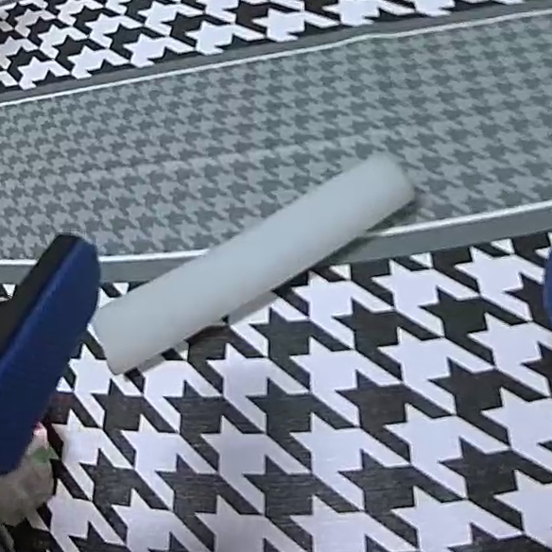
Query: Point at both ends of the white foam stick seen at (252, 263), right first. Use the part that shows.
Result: (403, 169) and (99, 350)
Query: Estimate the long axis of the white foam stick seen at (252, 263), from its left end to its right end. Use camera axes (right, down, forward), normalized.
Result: x=0.85, y=-0.53, z=0.05
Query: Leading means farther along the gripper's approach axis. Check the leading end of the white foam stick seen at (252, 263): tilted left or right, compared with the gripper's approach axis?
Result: Right.
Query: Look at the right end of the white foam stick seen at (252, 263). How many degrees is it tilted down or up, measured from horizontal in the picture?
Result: 31° up.
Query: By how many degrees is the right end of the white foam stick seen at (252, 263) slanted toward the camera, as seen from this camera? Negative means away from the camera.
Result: -2
